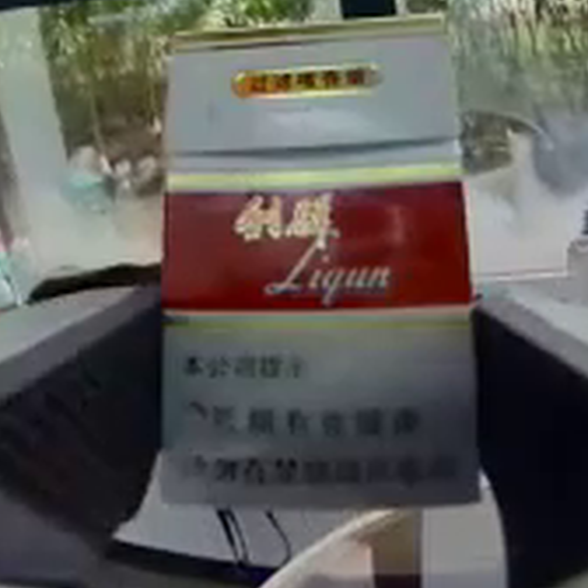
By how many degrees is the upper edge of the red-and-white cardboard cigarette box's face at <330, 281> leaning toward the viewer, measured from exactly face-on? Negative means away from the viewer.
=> 5
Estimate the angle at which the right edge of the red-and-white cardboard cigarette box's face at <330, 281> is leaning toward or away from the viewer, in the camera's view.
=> Toward the viewer by 3 degrees.
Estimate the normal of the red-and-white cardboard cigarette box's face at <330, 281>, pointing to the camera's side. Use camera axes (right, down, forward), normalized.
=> (-0.11, 0.11, -0.99)
